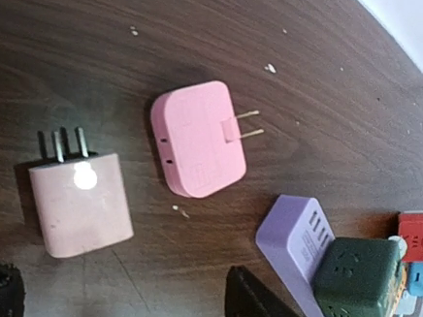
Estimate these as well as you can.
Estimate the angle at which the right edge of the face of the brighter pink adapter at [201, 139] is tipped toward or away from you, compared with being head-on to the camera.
Away from me by 40°.

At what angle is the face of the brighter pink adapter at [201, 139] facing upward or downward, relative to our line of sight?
Upward by 4°.

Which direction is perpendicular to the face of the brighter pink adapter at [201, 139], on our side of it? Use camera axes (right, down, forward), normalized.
(0.66, -0.01, -0.75)

